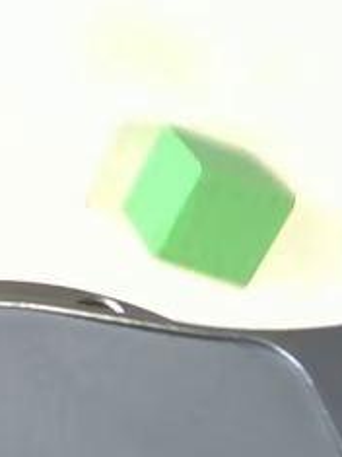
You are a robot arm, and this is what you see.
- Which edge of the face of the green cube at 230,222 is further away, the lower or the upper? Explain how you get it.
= Normal (right, down, forward): [0.39, 0.49, -0.78]
Result: Lower
